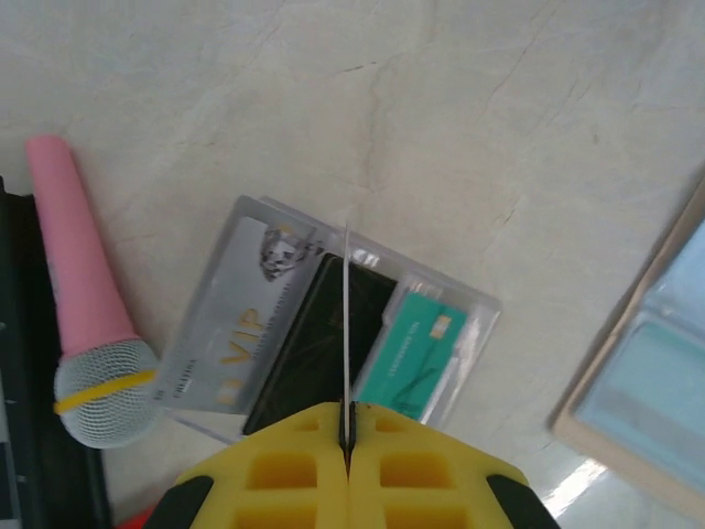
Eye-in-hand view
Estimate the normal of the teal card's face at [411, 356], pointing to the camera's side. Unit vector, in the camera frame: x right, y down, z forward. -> [0.48, 0.27, -0.83]
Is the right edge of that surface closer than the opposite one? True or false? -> False.
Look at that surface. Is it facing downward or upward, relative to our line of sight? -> Downward.
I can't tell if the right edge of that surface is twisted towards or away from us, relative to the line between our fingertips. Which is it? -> Away from us.
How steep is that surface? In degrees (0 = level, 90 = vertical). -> 42°.
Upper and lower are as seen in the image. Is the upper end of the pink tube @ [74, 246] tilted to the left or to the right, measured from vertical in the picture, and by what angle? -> 14° to the left.
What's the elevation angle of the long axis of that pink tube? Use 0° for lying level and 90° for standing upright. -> 9°.
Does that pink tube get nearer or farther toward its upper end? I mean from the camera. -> Farther.
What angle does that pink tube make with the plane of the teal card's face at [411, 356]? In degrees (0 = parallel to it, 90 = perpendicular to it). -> 38°.
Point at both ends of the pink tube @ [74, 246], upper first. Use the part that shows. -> [47, 136] and [99, 348]
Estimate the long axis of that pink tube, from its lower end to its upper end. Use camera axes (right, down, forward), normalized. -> [-0.37, -0.90, 0.23]
